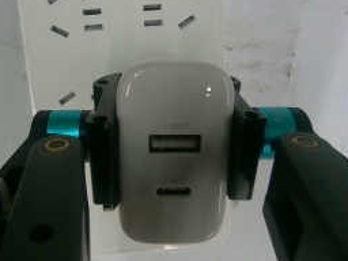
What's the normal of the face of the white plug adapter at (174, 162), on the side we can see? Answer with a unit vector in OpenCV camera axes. [0.09, 0.26, -0.96]
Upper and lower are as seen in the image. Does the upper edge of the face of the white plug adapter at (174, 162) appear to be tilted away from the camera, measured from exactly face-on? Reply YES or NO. NO
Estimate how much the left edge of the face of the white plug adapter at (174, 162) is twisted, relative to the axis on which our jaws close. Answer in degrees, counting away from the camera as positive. 1
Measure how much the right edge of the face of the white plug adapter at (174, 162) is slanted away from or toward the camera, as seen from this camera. away by 6°
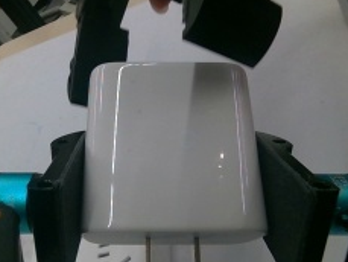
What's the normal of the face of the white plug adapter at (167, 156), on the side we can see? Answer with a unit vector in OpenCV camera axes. [0.07, -0.41, -0.91]
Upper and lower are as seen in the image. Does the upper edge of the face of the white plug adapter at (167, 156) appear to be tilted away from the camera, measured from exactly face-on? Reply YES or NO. YES
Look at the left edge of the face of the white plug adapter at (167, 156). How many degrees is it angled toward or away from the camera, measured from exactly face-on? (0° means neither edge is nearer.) toward by 3°
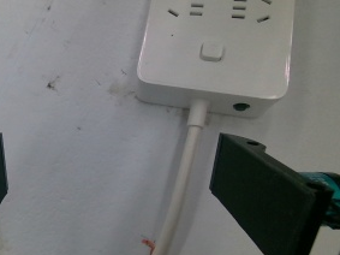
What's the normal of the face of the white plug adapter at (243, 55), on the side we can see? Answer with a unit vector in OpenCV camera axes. [0.13, -0.32, -0.94]
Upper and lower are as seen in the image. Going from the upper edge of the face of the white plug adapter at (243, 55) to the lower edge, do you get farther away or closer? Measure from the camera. closer
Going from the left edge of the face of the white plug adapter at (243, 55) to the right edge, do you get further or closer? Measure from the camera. further
